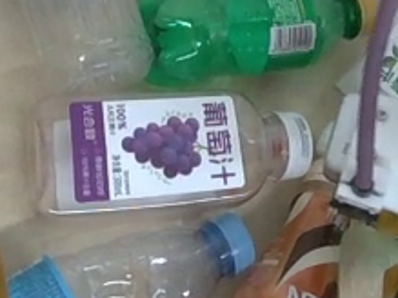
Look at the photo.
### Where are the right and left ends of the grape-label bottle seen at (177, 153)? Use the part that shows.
(312, 144) and (37, 161)

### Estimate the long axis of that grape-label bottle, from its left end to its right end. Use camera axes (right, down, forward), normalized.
[0.93, -0.05, 0.37]

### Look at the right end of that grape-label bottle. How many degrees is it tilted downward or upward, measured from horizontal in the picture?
4 deg upward

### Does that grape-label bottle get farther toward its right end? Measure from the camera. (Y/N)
Y

